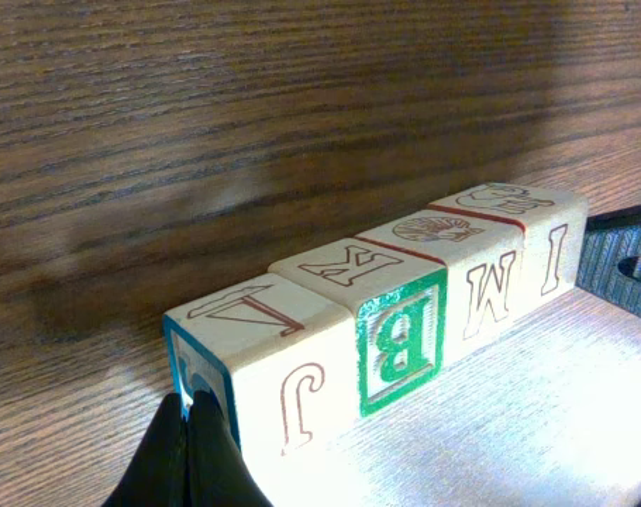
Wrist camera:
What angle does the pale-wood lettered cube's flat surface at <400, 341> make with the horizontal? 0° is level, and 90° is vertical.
1°
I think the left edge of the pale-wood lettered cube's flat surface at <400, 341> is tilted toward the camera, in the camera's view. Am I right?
Yes
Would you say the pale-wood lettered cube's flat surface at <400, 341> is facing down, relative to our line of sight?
Yes
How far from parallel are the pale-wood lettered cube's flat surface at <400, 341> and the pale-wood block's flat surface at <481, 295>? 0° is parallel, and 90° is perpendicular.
1°
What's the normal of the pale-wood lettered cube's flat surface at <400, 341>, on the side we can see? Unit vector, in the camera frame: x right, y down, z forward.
x=0.68, y=0.22, z=-0.70
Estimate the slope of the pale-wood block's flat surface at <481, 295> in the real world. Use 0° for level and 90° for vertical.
1°
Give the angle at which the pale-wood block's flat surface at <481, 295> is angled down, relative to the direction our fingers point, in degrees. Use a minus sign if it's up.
-12
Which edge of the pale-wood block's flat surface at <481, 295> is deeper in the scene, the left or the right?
The right edge
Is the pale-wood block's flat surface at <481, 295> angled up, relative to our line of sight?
No
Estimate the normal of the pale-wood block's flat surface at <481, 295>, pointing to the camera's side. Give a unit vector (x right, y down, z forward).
x=0.67, y=0.23, z=-0.70
